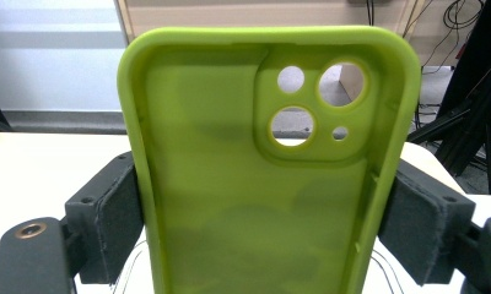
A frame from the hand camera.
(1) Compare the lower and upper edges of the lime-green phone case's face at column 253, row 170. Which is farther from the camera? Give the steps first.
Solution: Normal (right, down, forward): (0.02, 0.36, -0.93)
Result: lower
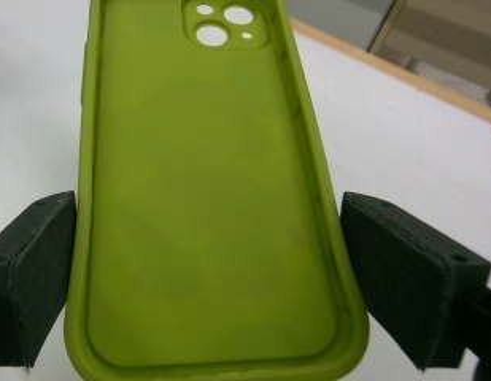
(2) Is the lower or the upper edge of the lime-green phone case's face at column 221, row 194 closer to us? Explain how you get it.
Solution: Normal (right, down, forward): (0.23, -0.42, -0.88)
Result: lower
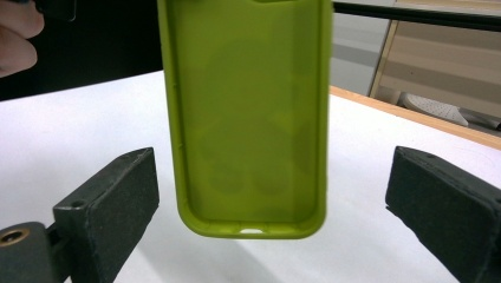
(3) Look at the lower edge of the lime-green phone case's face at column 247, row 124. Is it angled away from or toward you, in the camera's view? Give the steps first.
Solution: Normal (right, down, forward): (-0.12, 0.23, -0.97)
Result: away
